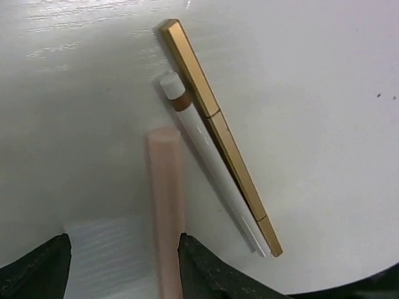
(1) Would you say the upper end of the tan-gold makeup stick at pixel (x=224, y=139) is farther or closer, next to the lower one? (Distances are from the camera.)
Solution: Closer
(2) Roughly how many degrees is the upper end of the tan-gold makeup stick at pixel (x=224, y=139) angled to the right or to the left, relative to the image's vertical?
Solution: 25° left
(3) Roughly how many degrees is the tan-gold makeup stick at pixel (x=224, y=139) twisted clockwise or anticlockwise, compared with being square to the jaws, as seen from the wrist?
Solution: 29° anticlockwise
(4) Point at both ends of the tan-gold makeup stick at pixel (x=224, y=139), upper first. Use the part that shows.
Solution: (x=167, y=20) and (x=279, y=255)
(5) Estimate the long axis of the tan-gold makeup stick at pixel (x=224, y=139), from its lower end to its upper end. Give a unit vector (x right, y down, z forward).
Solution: x=-0.39, y=-0.70, z=-0.60
